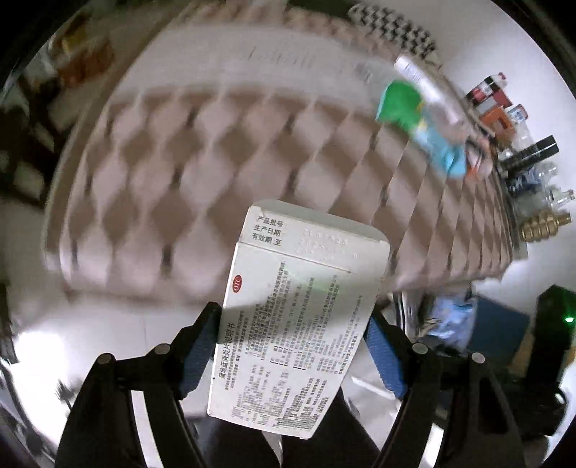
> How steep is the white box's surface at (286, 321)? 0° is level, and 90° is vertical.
22 degrees
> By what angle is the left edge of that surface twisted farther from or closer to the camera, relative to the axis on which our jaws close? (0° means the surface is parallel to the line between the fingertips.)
2 degrees farther from the camera
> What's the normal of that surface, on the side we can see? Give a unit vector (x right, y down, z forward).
x=-0.03, y=0.01, z=-1.00
